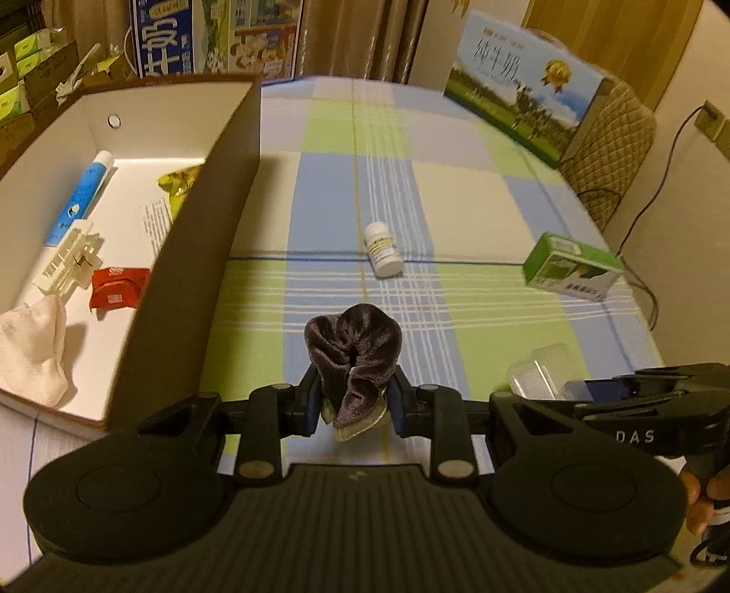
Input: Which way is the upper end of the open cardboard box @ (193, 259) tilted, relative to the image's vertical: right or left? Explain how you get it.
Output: Ends: upper (273, 85); lower (147, 444)
Result: Right.
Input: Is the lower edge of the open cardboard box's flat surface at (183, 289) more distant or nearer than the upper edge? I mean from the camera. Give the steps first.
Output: Normal (right, down, forward): x=0.98, y=0.10, z=0.18
Result: More distant.
